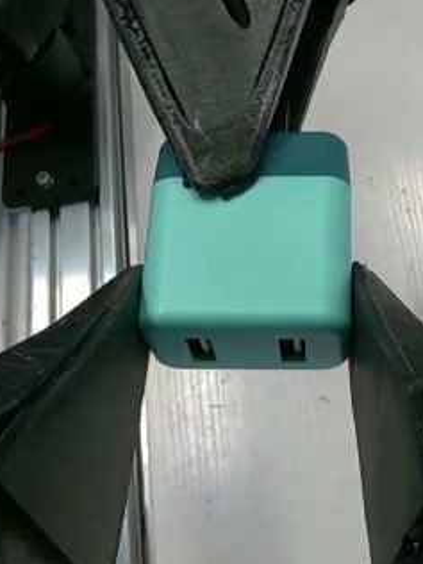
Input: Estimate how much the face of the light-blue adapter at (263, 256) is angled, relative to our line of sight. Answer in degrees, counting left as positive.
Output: 6
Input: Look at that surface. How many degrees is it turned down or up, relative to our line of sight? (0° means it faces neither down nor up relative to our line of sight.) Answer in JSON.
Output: {"direction": "up", "degrees": 25}
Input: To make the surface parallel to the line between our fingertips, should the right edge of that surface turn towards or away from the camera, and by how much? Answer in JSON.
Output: {"turn": "away", "degrees": 4}
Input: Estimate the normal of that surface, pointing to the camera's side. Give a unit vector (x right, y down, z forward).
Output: [-0.15, -0.40, -0.91]
